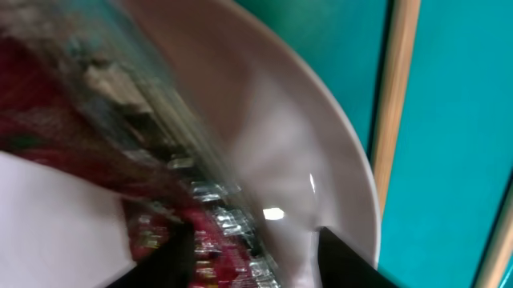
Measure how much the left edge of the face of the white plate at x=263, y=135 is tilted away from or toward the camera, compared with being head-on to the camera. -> toward the camera by 4 degrees
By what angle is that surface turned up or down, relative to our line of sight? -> down by 19 degrees
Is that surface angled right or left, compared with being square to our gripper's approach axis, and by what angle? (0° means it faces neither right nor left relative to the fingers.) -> right by 3 degrees
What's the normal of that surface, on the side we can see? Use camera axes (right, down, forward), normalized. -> x=0.05, y=0.35, z=-0.94
